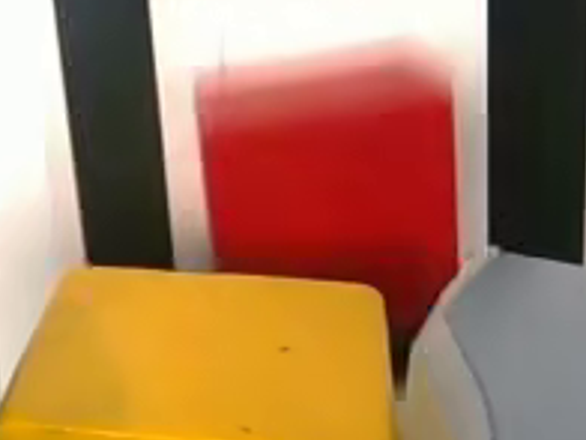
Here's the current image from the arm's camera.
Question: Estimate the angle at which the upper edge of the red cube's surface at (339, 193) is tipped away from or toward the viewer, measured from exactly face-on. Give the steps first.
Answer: Normal (right, down, forward): x=0.06, y=0.30, z=-0.95
Result: toward by 16 degrees

